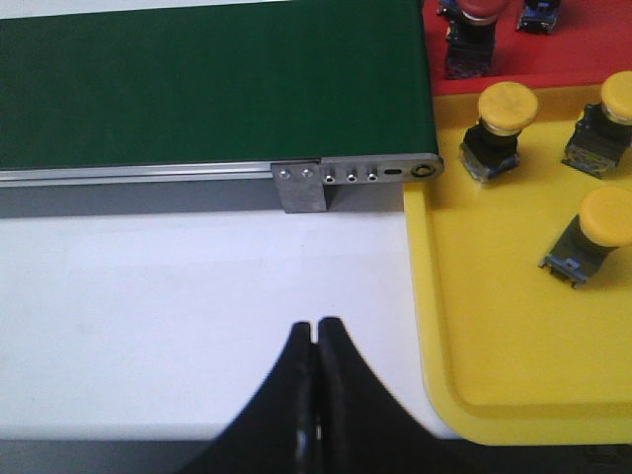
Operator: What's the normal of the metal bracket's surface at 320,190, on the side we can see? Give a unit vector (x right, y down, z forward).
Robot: [-0.03, 0.92, -0.40]
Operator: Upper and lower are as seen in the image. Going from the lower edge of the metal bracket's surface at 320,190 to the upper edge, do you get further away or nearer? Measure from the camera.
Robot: nearer
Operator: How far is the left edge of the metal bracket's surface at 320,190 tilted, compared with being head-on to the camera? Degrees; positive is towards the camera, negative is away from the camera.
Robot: -3
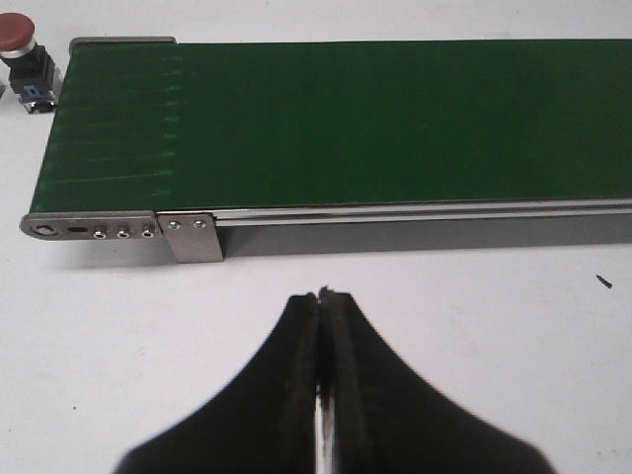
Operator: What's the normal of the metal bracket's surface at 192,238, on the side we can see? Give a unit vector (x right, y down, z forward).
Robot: [0.08, 0.88, -0.46]
